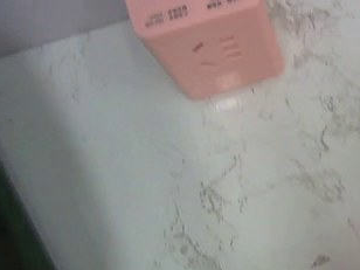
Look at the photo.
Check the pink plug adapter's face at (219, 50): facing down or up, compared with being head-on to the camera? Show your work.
Normal (right, down, forward): (0.22, 0.85, -0.48)
Result: down

